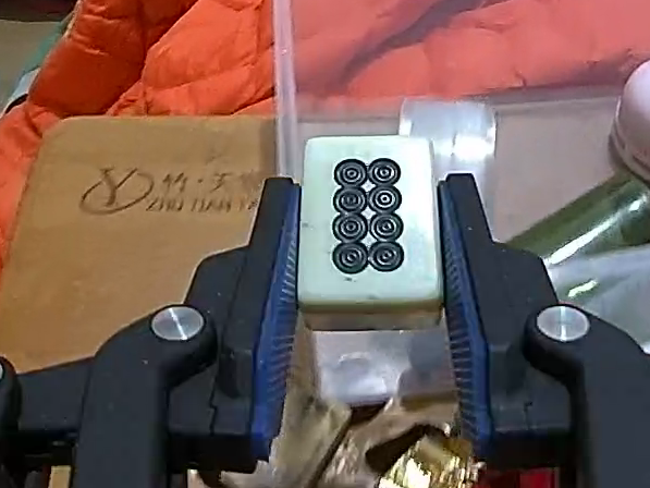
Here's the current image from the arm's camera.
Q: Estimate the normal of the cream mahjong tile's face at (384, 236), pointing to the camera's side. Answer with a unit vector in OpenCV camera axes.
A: x=-0.11, y=-0.51, z=-0.85
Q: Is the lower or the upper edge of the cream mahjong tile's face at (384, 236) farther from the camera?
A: the upper edge
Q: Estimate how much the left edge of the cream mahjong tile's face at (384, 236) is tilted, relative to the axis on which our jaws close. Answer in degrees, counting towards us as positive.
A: -4
